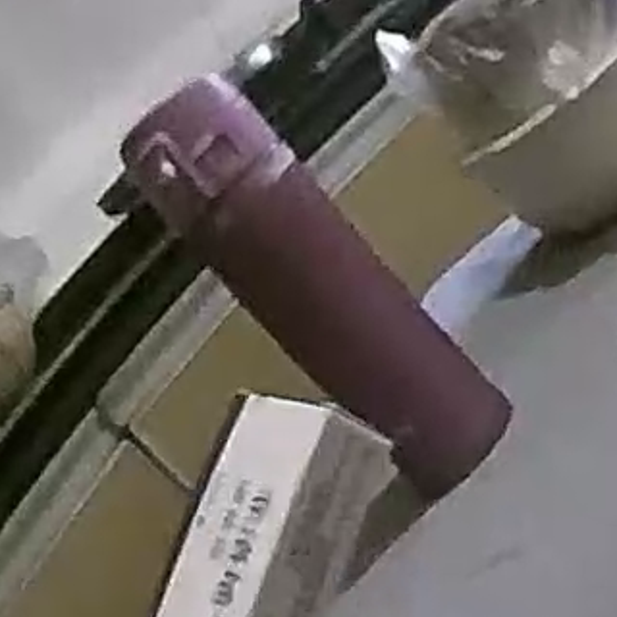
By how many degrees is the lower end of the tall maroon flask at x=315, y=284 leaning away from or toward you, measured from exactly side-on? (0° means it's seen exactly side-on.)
Away from me by 9°.
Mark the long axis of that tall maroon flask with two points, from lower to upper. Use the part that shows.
x=483, y=458 and x=157, y=104
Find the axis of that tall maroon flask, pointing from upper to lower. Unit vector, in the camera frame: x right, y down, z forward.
[0.70, 0.70, 0.15]
